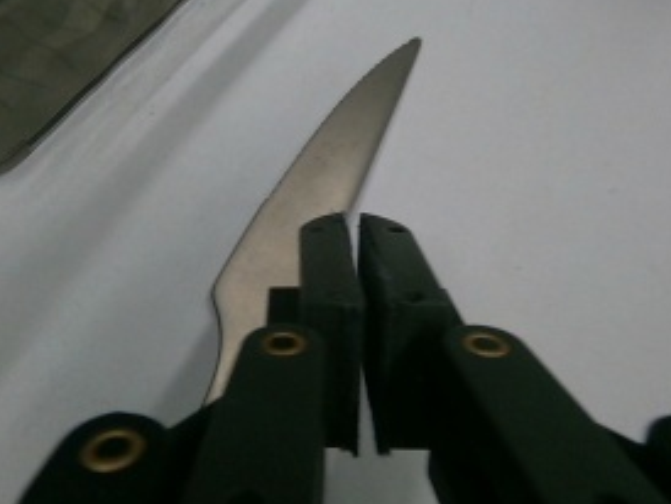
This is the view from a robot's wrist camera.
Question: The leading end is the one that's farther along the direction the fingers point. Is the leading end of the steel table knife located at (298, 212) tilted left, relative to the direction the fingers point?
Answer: no

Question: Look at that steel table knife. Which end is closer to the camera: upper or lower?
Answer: lower

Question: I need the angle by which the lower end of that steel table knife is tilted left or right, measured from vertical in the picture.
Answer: 34 degrees left

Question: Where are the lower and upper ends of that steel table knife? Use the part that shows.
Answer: (184, 385) and (414, 38)

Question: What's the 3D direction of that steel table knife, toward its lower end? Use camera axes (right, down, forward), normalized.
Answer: (-0.46, 0.77, -0.43)

